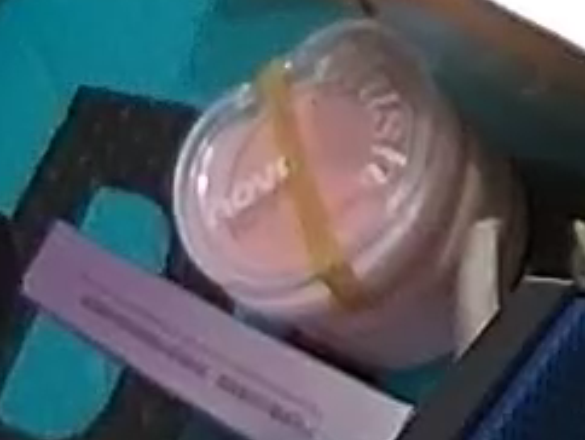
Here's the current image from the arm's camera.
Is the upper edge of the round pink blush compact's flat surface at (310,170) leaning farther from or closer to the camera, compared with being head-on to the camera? Farther from the camera.
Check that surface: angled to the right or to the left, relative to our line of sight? To the left.
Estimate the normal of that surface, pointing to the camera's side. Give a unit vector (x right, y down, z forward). [-0.55, -0.47, -0.70]
